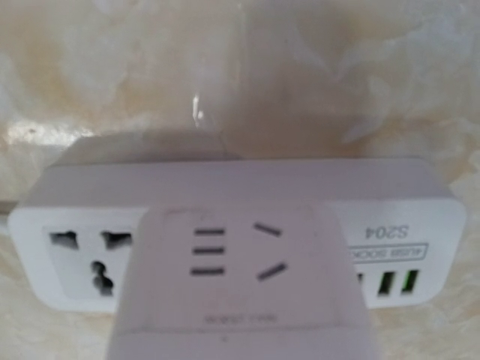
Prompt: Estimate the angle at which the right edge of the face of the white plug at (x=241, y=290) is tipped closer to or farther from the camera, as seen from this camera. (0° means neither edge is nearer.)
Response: 1 degree farther from the camera.

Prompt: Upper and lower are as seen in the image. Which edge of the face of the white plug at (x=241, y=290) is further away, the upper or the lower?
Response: The upper edge.

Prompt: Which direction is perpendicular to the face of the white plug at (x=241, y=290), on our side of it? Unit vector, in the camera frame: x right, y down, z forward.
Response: [0.00, -0.85, -0.53]

